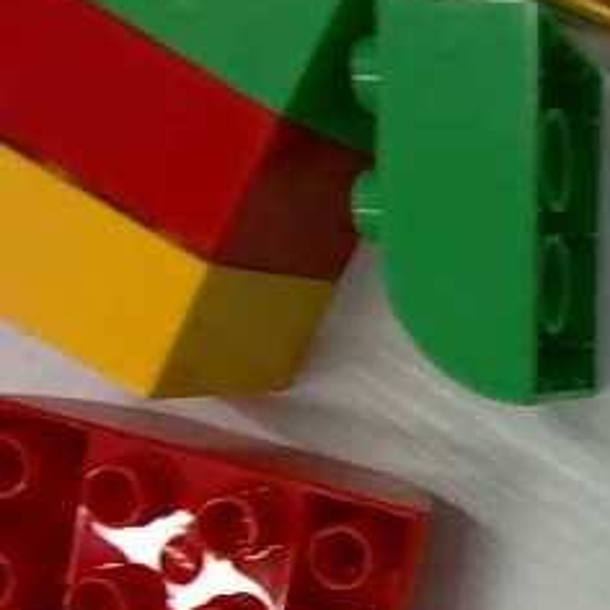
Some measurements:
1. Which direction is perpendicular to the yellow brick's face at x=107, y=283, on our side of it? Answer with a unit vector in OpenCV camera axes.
[-0.47, -0.04, -0.88]
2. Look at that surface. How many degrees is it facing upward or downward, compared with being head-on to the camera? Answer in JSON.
{"direction": "up", "degrees": 3}
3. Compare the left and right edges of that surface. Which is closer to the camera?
The right edge.
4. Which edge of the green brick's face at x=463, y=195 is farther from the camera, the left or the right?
The left edge.
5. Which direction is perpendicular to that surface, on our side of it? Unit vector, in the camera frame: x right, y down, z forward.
[-0.45, -0.03, -0.89]
